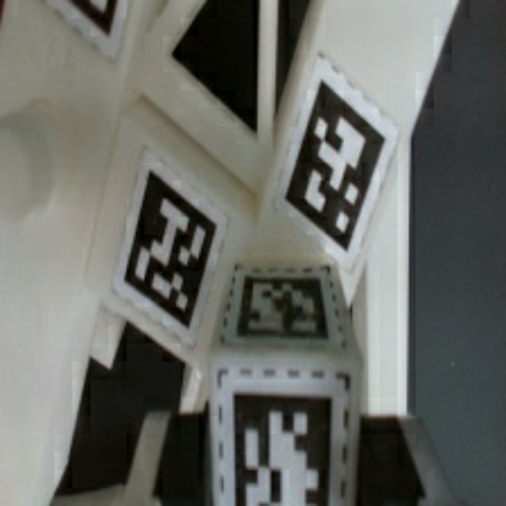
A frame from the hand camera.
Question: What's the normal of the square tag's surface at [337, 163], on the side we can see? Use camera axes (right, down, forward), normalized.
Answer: [0.00, 0.30, -0.95]

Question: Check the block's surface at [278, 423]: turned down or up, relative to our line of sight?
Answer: down

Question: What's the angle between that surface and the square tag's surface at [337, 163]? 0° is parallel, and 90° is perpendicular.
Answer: 1°

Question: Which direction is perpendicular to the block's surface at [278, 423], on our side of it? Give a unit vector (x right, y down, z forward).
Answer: [-0.01, 0.30, -0.95]

